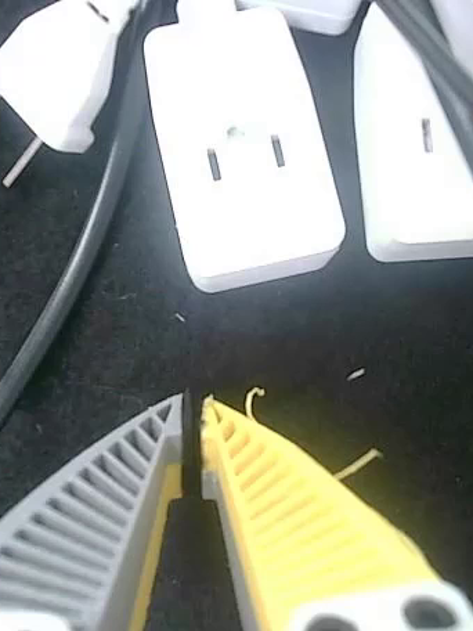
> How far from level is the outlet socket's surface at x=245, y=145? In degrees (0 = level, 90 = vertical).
3 degrees
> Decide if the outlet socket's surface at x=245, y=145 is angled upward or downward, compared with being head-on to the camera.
up
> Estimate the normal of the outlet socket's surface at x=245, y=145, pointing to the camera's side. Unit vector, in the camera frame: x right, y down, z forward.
(-0.02, -0.13, -0.99)
